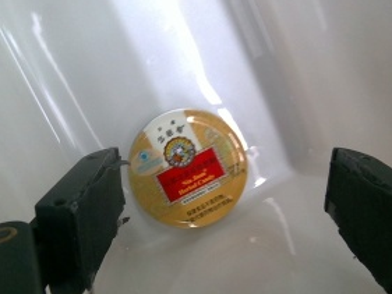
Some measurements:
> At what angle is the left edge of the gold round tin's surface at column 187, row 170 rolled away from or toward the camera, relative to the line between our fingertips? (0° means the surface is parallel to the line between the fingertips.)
6 degrees toward.
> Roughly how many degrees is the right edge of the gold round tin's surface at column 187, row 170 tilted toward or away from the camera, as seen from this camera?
4 degrees away.
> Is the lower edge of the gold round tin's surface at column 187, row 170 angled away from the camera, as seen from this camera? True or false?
True.
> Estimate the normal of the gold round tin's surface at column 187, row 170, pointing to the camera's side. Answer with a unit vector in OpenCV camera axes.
x=0.09, y=0.10, z=-0.99
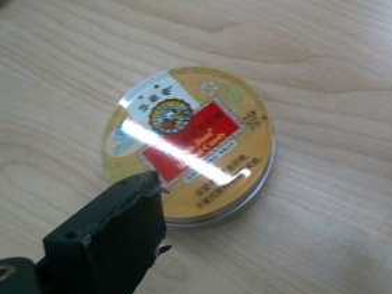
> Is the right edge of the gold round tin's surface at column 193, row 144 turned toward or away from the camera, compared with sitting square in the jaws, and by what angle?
0 degrees.
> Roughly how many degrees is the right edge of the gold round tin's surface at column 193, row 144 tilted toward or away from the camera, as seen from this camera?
15 degrees toward.
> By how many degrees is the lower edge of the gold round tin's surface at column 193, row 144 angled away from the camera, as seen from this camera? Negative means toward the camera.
-28
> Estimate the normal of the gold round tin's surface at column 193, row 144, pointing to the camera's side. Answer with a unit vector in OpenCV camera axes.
x=-0.22, y=-0.44, z=-0.87
